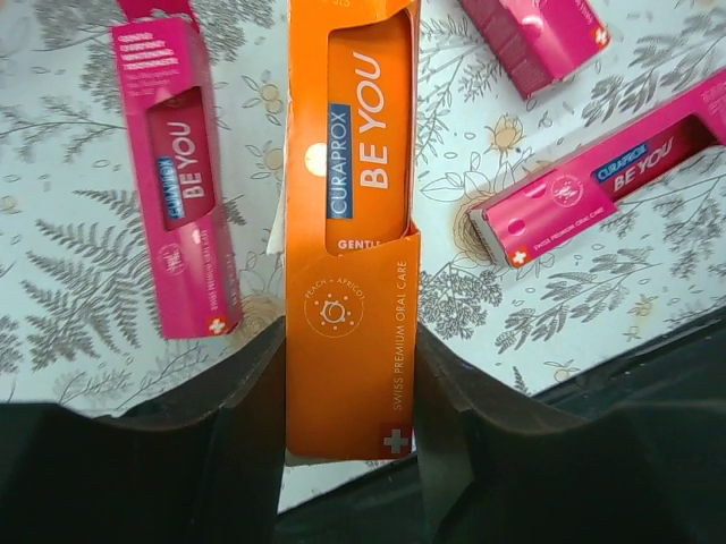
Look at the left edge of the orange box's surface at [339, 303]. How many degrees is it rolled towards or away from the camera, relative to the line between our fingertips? towards the camera by 2°
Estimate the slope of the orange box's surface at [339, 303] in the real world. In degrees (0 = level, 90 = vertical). 5°
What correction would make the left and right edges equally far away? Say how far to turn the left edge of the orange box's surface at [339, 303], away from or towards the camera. 0°
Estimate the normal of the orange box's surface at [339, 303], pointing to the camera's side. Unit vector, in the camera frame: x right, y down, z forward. (0.04, 0.03, -1.00)
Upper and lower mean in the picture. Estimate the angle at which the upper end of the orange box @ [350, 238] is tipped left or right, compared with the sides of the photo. 0°
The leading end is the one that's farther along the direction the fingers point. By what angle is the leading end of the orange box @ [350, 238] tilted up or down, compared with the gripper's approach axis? up by 39°
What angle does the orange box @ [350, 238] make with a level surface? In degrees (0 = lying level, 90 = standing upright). 8°
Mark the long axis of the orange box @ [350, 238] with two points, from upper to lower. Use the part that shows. [351, 0] and [348, 459]
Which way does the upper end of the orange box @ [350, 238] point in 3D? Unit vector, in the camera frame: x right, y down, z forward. (0.01, -1.00, 0.03)
